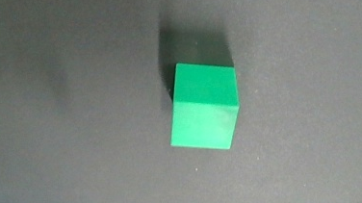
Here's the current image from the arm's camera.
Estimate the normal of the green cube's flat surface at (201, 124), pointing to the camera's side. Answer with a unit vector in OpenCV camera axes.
x=-0.06, y=0.65, z=-0.76
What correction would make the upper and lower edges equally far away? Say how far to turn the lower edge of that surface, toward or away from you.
turn it 44 degrees toward me
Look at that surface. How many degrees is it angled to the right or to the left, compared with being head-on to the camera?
1 degree left
